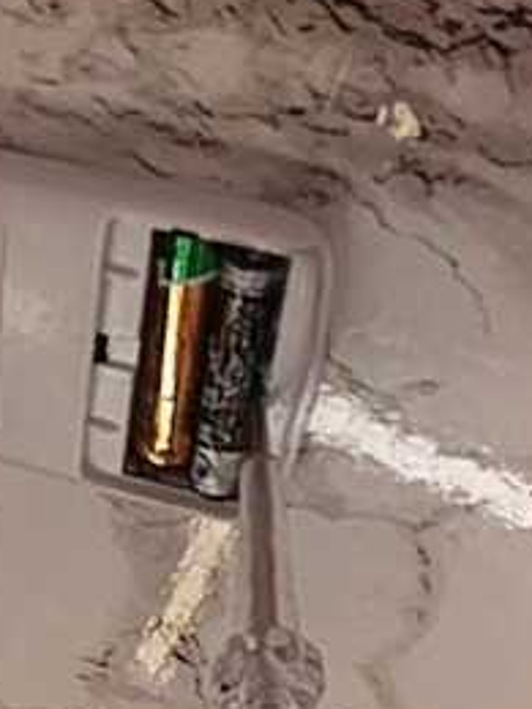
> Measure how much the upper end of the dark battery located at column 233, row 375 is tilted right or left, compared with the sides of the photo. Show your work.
Ends: upper column 257, row 254; lower column 209, row 497
Result: right by 11°
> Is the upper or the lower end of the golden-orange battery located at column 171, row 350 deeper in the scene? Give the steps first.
Ends: upper column 186, row 234; lower column 156, row 467
Axis, lower to upper (right, down, forward): x=0.16, y=-0.87, z=-0.46
Result: lower
